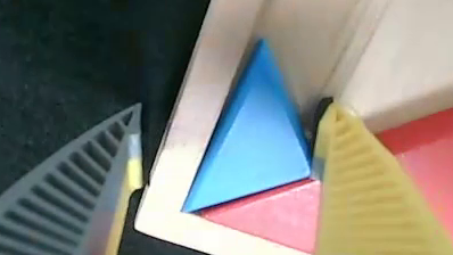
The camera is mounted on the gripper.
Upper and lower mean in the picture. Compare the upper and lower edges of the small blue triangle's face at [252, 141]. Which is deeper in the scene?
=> lower
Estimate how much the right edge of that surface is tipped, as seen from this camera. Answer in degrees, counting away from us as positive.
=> 3
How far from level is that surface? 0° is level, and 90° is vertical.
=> 1 degree
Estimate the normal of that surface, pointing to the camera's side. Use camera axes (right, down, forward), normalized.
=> [0.01, 0.54, -0.84]
